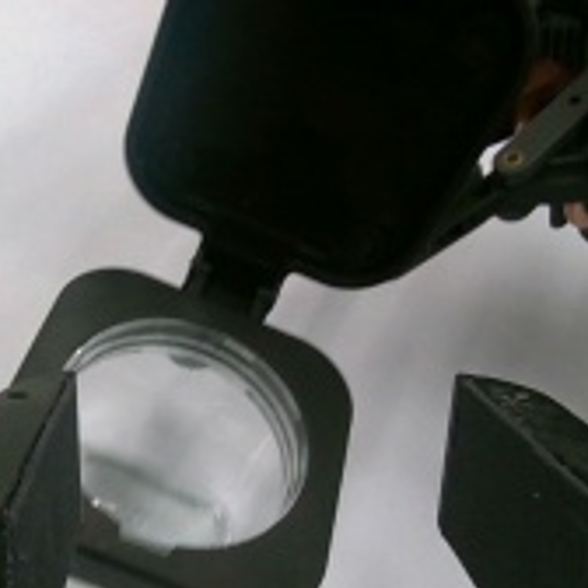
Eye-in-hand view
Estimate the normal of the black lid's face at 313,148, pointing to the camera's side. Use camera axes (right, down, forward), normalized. (-0.08, 0.48, -0.87)
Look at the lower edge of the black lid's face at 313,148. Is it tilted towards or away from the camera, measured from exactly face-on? Away
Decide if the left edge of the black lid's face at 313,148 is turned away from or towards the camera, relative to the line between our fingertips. Away
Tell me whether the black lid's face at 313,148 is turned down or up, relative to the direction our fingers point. Down
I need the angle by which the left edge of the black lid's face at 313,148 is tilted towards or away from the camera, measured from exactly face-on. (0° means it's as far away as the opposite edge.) Away by 4 degrees
